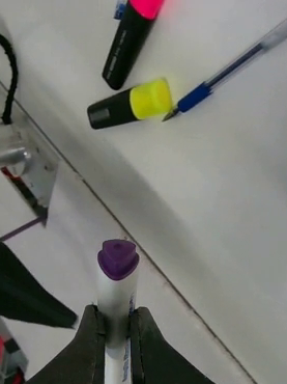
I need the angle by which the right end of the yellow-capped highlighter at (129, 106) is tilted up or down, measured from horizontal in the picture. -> up by 19 degrees
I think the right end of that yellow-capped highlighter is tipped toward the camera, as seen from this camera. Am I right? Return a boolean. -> true
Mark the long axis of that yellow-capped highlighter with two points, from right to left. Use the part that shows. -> (170, 92) and (89, 120)
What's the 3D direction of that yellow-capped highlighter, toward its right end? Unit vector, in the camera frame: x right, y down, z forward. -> (0.65, -0.05, -0.76)
